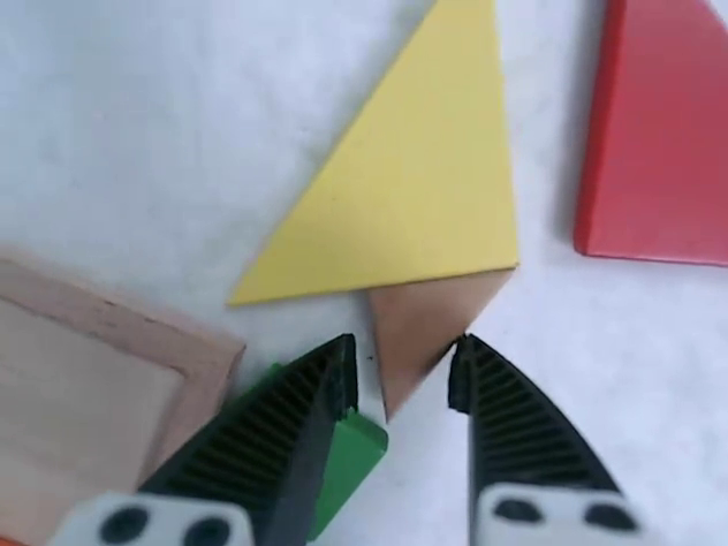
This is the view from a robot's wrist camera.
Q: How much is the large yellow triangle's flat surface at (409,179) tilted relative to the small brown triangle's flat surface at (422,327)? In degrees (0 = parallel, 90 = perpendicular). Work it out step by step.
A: Normal (right, down, forward): [-0.09, 0.22, -0.97]
Other normal: [-0.06, 0.22, -0.97]
Result: 2°.
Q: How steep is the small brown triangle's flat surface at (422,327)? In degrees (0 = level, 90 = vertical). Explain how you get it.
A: Normal (right, down, forward): [-0.06, 0.22, -0.97]
Up: [-0.08, 0.22, -0.97]
Result: 1°.
